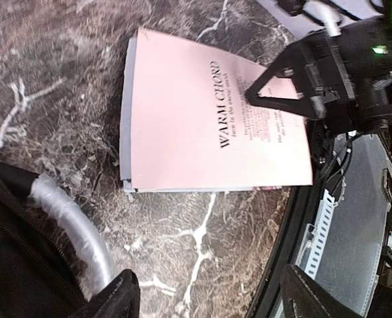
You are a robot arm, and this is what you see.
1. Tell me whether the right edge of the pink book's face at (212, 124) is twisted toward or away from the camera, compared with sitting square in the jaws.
away
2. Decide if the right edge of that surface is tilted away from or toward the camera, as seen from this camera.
away
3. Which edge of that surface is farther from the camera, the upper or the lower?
the upper edge
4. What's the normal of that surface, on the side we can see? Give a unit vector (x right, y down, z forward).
x=0.42, y=-0.22, z=-0.88
